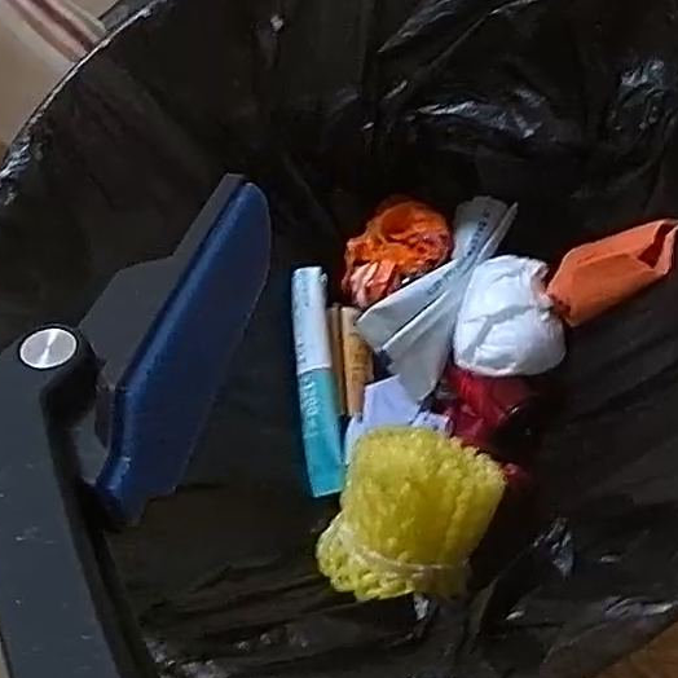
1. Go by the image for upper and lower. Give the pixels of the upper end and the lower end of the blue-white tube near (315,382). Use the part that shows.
(306,267) and (328,497)
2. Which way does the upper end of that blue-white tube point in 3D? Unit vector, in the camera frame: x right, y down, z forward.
[-0.07, -0.98, 0.21]
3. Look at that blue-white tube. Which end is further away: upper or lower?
The upper end
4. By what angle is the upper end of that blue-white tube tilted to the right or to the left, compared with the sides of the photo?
5 degrees to the left
